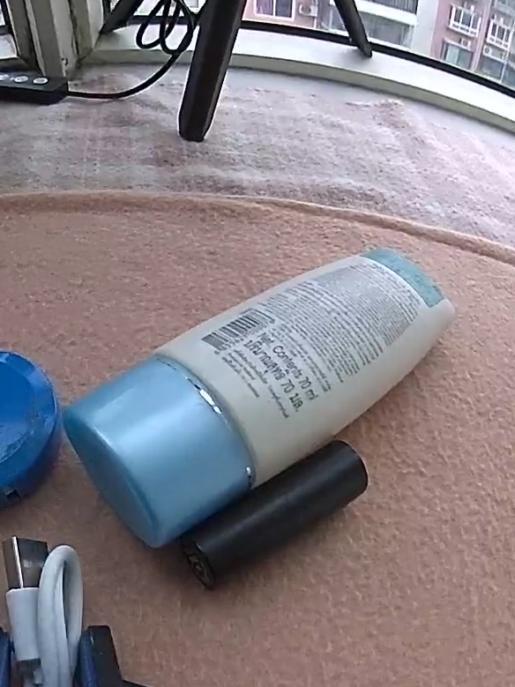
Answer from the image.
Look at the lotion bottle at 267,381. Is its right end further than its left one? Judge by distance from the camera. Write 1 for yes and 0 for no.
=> 1
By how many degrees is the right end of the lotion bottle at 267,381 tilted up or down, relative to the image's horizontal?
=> up by 33 degrees
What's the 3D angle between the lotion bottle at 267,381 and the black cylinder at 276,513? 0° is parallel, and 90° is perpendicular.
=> 6 degrees
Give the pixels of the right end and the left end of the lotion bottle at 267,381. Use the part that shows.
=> 431,271 and 99,491
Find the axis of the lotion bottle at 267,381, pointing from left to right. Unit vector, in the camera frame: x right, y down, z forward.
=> x=0.69, y=-0.42, z=0.59
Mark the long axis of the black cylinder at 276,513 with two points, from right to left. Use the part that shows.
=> 360,457 and 190,566
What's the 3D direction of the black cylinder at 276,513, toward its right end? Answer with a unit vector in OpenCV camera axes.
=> x=0.76, y=-0.39, z=0.52
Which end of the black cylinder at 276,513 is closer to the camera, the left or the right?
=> left
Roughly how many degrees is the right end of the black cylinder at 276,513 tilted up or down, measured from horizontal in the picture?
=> up by 33 degrees
